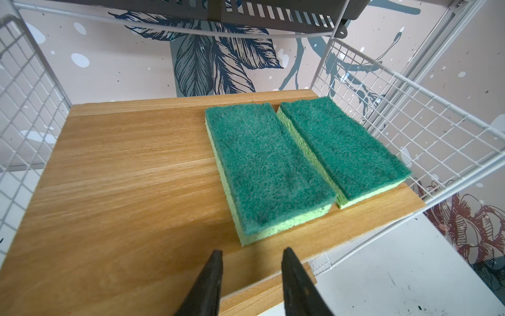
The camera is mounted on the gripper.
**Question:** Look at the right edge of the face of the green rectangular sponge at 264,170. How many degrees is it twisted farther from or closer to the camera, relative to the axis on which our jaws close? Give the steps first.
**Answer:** Normal (right, down, forward): x=0.11, y=-0.66, z=-0.74
Line between the fingertips: x=1.00, y=0.00, z=0.02
Result: 6° farther

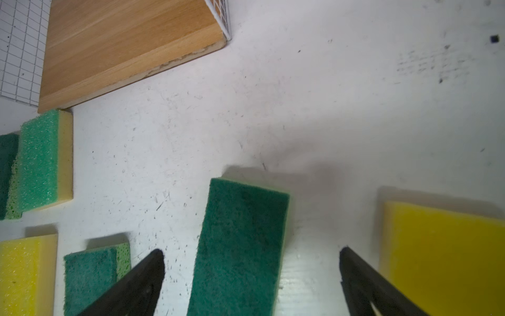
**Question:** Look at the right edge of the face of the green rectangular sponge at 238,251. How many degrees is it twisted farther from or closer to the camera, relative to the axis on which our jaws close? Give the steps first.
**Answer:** Normal (right, down, forward): x=-0.28, y=-0.13, z=-0.95
Line between the fingertips: x=1.00, y=0.00, z=0.01
Result: 17° closer

